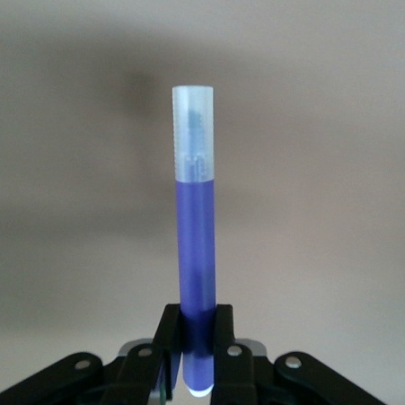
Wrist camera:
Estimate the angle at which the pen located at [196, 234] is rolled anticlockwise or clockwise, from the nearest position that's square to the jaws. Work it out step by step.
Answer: Ends: lower [200, 396]; upper [192, 86]
Axis, upper to lower (right, down, forward): [0.02, 0.98, 0.21]
Fingers: [0.05, -0.11, 0.99]
Result: 0 degrees.
